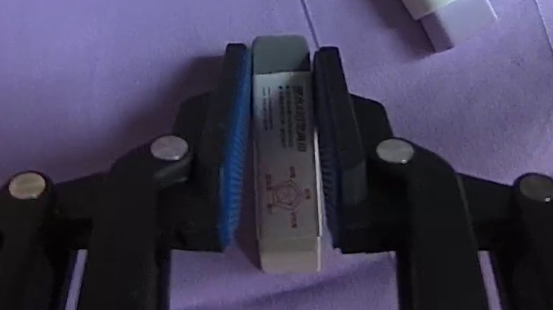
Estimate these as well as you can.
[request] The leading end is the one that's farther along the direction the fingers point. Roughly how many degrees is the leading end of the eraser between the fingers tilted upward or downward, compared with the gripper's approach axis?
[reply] up by 56°
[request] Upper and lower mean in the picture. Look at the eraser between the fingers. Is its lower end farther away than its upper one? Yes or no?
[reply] yes
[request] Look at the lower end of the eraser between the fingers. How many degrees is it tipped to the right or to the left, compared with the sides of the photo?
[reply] right by 3°
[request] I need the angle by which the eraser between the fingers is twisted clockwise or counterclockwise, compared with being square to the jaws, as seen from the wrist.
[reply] CCW by 3°
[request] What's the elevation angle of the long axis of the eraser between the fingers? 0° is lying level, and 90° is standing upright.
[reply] 7°
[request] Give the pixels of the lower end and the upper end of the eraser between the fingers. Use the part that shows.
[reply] (292, 275) and (281, 36)
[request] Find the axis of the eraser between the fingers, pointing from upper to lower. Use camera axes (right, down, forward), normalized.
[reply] (0.04, 0.99, 0.14)
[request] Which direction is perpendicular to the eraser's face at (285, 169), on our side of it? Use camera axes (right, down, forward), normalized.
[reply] (0.04, 0.14, -0.99)
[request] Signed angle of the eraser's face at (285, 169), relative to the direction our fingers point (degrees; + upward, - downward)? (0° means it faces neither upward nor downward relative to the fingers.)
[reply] 33
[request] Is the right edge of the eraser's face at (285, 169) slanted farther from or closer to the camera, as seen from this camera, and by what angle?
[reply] farther by 4°
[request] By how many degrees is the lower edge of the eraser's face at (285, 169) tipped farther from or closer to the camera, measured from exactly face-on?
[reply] farther by 10°
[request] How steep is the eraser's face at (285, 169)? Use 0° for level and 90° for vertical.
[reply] 7°
